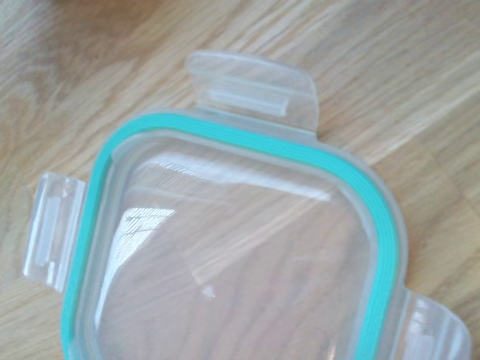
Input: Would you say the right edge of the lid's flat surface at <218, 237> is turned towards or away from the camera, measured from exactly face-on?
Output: towards
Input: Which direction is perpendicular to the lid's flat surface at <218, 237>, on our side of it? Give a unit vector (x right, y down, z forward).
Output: (-0.35, -0.02, -0.94)
